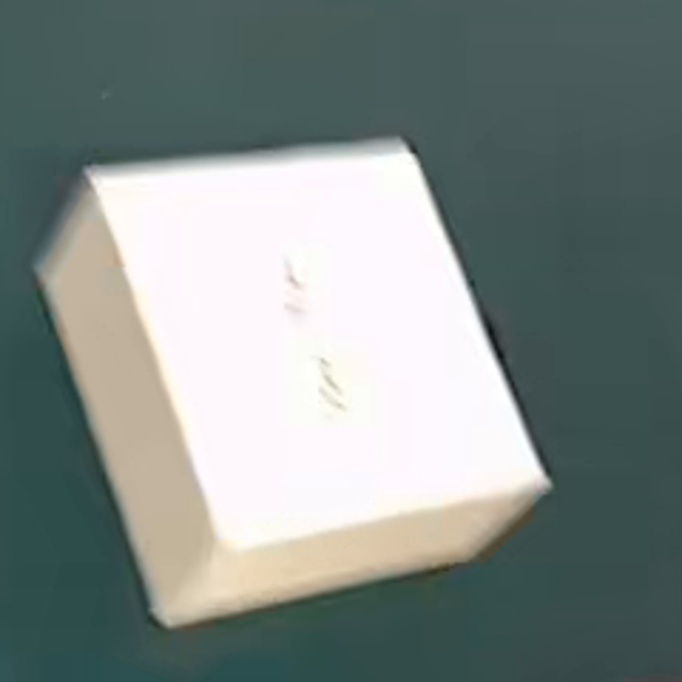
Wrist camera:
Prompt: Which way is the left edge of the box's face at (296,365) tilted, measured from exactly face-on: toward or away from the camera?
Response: Toward.

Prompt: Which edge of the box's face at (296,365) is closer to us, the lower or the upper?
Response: Lower.

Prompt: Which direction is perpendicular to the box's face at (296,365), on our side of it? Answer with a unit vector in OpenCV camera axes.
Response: (0.39, -0.52, -0.76)

